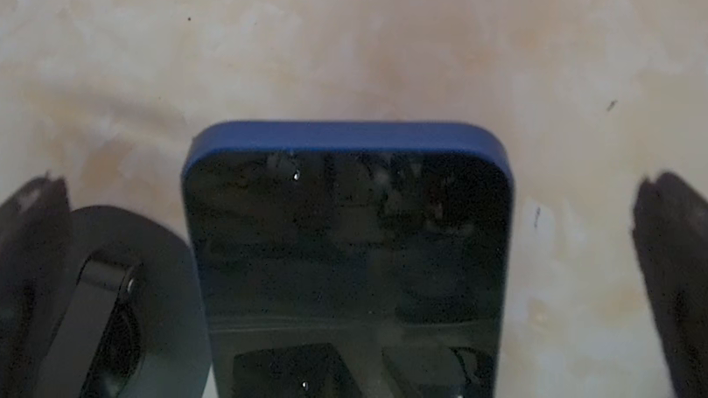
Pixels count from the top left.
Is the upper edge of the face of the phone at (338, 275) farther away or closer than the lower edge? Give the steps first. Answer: Normal (right, down, forward): x=-0.22, y=0.74, z=-0.64
Result: Closer
